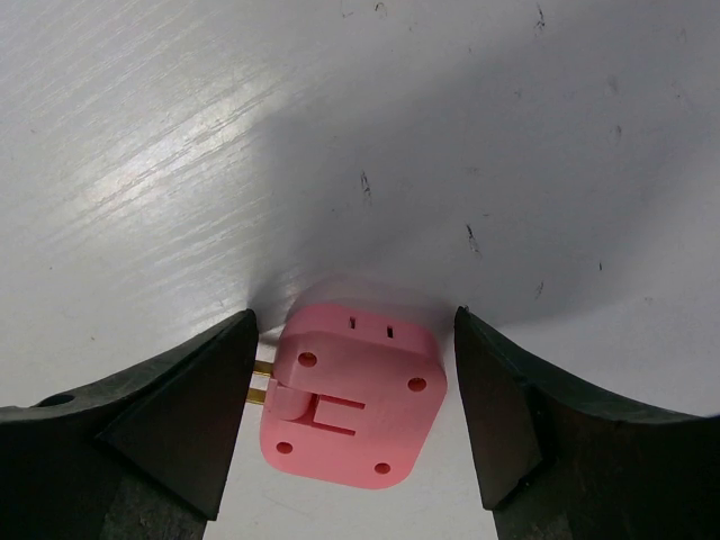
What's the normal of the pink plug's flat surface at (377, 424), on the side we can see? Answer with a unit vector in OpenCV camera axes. (-0.03, 0.41, -0.91)
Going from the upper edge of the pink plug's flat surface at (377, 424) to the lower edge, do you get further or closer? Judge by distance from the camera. further
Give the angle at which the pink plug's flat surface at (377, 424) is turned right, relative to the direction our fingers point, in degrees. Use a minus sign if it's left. 0
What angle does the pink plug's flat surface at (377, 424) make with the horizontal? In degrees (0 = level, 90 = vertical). 1 degree
